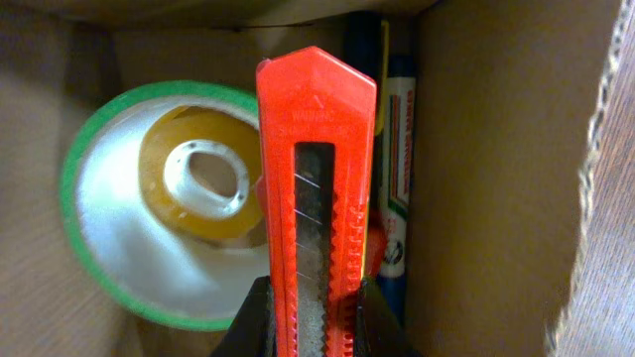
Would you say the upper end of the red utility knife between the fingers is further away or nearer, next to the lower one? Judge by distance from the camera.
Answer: Nearer.
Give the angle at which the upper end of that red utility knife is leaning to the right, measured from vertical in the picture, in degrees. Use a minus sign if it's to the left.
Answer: 0
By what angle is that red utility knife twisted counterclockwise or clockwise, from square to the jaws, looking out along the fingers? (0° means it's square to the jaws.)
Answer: 1° counterclockwise.
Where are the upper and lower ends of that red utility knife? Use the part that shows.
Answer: (317,48) and (317,356)
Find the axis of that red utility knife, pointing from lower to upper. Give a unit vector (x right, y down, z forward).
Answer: (0.00, -0.93, -0.36)
